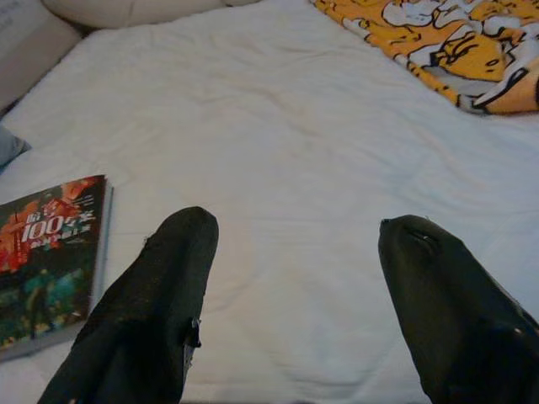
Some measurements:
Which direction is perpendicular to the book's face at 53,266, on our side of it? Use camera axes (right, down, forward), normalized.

x=-0.12, y=-0.71, z=-0.69

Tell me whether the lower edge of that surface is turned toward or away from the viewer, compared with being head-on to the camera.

toward the viewer

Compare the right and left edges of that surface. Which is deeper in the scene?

the left edge

